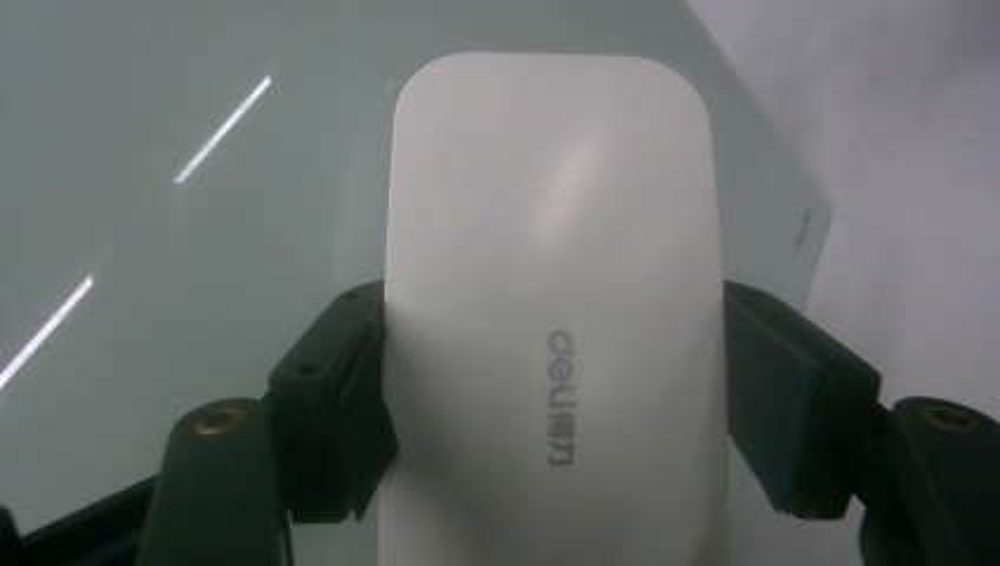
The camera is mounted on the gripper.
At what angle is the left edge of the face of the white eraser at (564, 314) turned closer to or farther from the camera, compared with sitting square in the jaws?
0°
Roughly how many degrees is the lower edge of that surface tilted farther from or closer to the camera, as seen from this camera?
8° closer
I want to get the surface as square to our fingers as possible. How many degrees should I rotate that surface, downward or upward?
turn it 29° down
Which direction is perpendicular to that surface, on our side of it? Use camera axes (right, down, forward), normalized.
(0.01, -0.19, -0.98)
